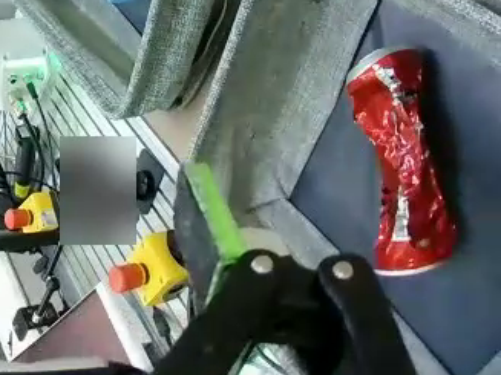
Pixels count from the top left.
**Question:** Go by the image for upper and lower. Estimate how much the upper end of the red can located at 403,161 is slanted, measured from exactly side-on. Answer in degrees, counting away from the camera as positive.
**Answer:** 1

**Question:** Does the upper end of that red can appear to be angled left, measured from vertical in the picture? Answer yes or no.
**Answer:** yes

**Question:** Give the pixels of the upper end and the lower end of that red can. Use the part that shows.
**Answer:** 373,53 and 423,271

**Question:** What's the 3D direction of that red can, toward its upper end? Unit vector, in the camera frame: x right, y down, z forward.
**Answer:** (-0.22, -0.97, 0.05)

